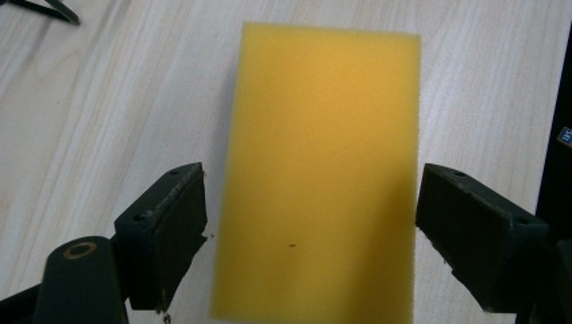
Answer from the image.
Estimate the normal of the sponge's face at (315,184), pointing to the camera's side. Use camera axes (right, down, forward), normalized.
[-0.01, -0.13, -0.99]
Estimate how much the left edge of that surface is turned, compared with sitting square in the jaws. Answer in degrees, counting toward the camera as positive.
-1
